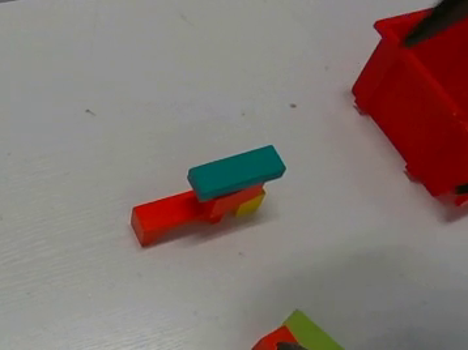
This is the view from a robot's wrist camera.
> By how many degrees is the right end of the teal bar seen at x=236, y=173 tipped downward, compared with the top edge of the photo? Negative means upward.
-17
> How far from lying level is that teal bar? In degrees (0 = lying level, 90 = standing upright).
2°.
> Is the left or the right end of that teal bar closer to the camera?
Left.
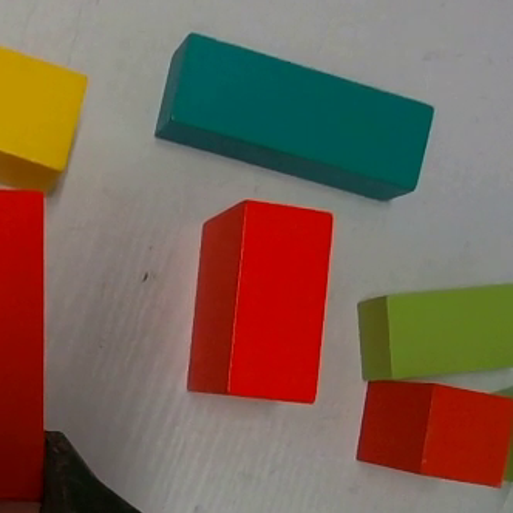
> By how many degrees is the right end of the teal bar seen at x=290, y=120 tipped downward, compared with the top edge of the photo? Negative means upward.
19
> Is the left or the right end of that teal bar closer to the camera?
Left.
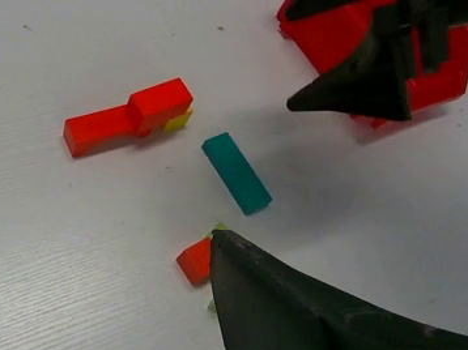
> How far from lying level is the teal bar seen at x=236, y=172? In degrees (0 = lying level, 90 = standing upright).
2°.
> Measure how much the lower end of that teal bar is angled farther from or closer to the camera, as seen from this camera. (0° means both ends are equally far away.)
Closer by 10°.
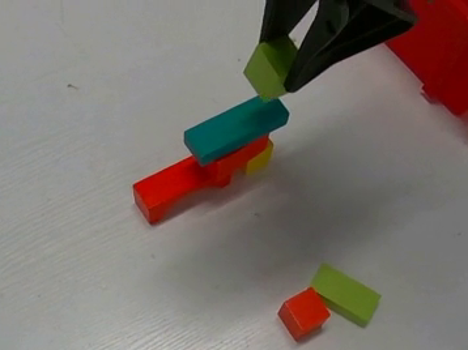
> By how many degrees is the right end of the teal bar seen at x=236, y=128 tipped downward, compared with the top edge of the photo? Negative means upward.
-26
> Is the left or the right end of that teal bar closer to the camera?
Left.
